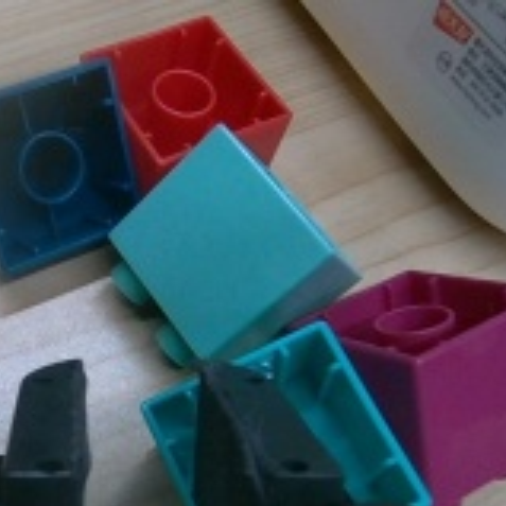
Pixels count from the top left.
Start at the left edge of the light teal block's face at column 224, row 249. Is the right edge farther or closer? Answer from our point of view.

Closer

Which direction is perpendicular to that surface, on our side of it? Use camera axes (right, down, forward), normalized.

x=-0.28, y=-0.13, z=-0.95

